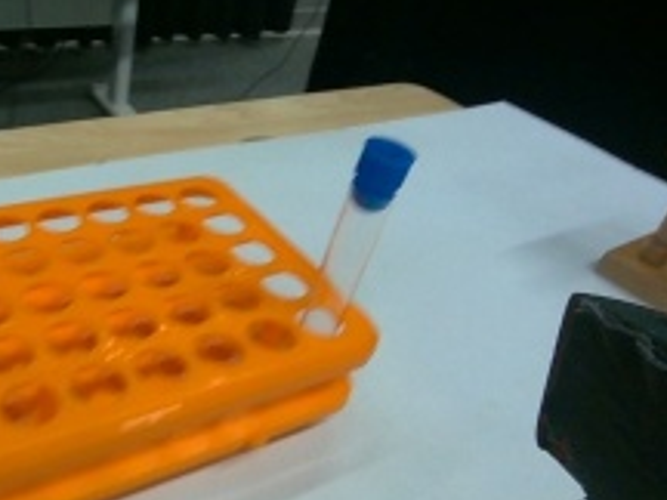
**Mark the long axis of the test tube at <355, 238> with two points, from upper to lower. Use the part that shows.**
<389, 138> and <322, 333>

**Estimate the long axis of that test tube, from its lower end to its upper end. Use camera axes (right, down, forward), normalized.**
x=0.25, y=-0.80, z=-0.54

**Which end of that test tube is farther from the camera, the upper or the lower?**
The lower end

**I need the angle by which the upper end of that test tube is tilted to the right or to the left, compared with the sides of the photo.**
To the right by 19 degrees

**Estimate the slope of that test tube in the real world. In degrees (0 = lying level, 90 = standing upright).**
88 degrees

